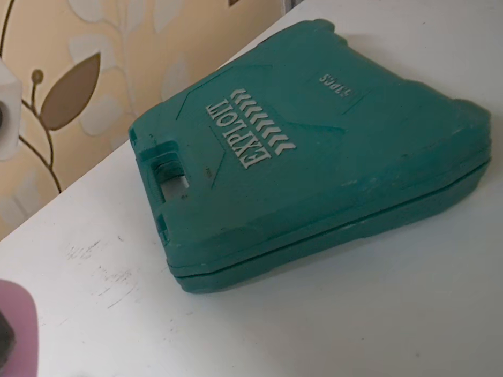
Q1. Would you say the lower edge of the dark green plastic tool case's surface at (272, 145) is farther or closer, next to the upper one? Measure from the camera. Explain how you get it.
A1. Normal (right, down, forward): [-0.19, -0.73, -0.66]
Result: Closer

